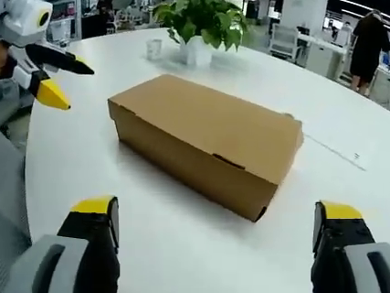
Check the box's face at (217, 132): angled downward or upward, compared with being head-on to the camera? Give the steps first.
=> Normal (right, down, forward): [0.04, -0.75, -0.66]
Result: up
